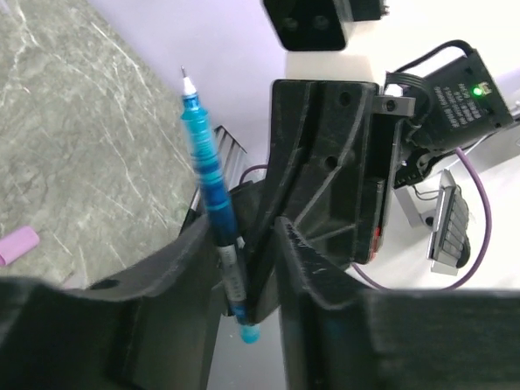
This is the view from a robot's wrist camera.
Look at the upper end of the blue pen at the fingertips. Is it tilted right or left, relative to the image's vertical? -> Left
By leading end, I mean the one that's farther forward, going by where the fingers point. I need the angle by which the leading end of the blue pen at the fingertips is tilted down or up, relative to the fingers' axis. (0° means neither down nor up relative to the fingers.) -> 71° up
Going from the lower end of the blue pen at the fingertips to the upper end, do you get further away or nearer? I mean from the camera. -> Nearer
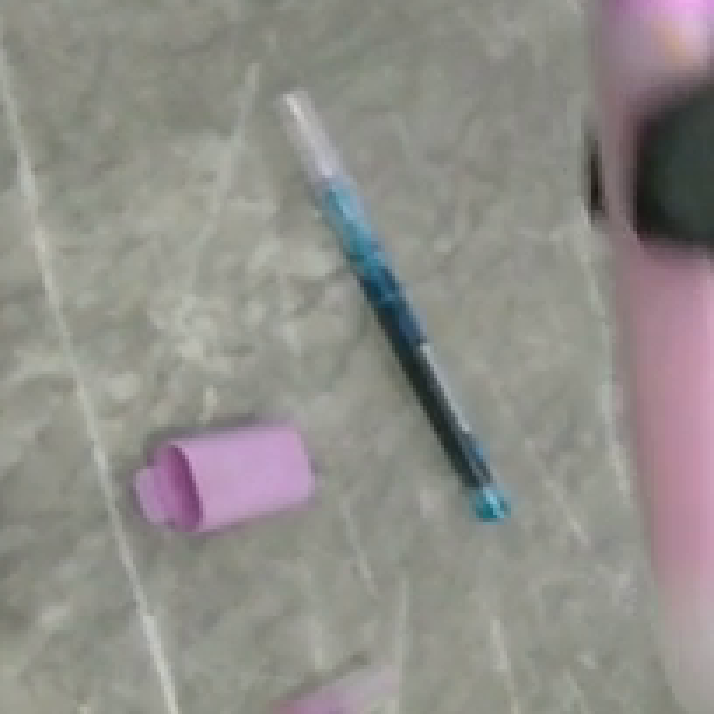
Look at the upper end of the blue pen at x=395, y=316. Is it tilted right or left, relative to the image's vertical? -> Left
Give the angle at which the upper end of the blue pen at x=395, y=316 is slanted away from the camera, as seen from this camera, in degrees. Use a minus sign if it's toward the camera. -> 0
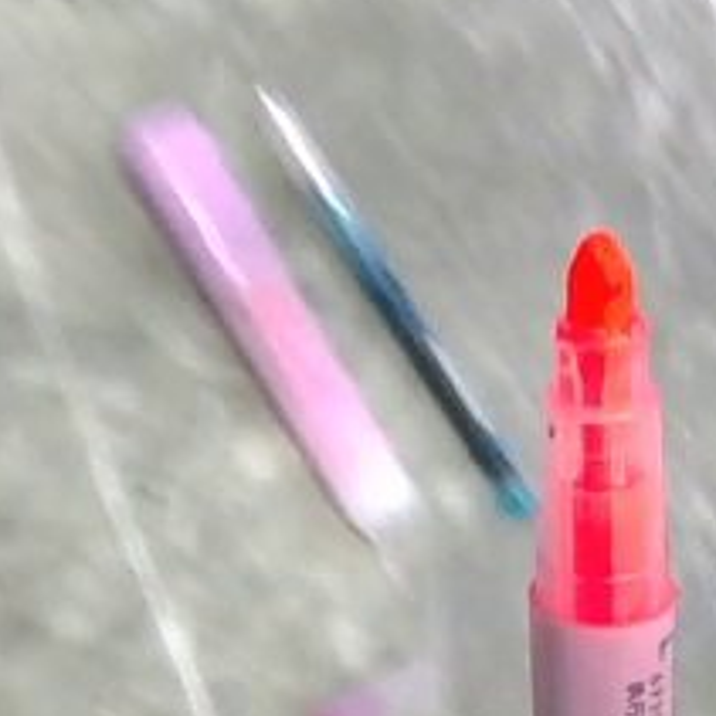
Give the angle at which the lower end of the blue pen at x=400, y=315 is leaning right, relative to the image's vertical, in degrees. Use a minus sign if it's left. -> 32
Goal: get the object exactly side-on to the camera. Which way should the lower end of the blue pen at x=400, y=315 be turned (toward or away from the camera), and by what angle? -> Turn it 5° away from the camera
